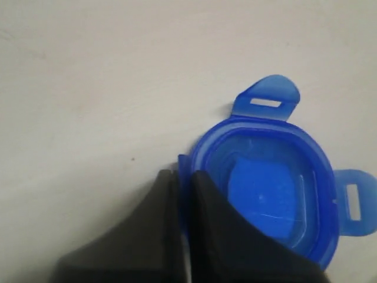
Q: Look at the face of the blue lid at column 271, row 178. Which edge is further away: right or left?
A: the right edge
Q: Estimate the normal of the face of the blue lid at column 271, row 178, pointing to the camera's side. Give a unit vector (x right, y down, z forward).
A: x=0.17, y=-0.16, z=-0.97
